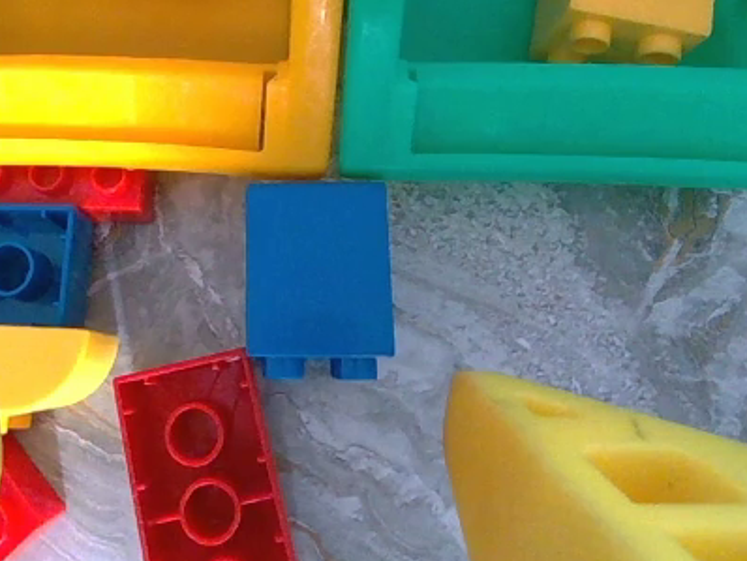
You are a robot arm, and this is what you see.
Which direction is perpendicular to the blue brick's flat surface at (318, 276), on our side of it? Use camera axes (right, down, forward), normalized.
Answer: (0.11, -0.11, -0.99)
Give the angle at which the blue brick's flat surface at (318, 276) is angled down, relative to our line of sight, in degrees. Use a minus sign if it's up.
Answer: -6
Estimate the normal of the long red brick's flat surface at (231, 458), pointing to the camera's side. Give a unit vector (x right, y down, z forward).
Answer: (0.10, -0.13, -0.99)
